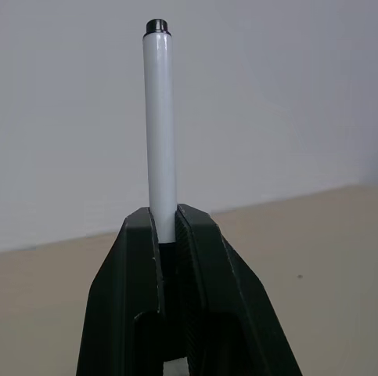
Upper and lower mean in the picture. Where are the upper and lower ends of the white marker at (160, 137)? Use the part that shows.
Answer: (157, 19) and (163, 243)
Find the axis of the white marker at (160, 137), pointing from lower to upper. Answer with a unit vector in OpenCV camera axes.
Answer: (-0.03, -1.00, 0.00)
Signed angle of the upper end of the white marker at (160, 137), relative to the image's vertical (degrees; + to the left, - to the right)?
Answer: 2
